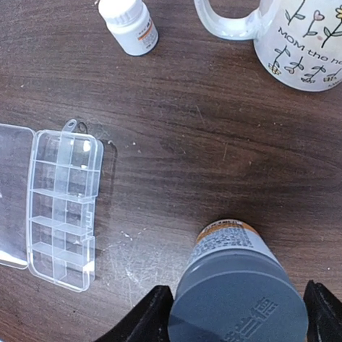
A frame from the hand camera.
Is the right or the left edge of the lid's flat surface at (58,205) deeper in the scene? the left edge
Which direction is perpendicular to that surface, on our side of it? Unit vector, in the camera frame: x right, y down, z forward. [-0.21, -0.03, -0.98]
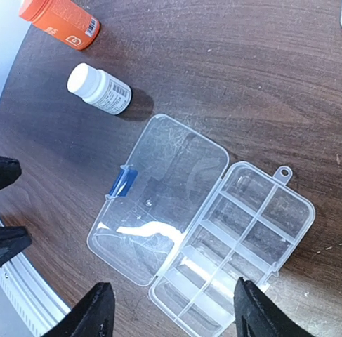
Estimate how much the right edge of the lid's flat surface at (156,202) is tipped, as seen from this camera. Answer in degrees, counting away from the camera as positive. -33
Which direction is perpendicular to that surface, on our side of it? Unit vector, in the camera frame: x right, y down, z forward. [-0.49, -0.13, -0.86]
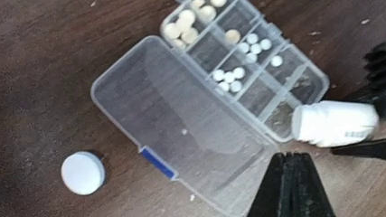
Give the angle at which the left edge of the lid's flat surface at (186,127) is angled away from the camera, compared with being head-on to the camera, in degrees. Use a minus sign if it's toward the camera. -5
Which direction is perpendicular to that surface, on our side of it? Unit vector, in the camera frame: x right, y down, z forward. [0.10, -0.02, -0.99]
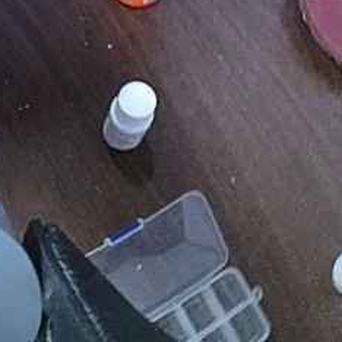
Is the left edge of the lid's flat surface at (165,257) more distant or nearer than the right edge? nearer
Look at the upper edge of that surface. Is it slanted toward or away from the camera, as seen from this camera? away from the camera
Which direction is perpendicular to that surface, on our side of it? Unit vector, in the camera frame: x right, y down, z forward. [0.27, -0.31, -0.91]
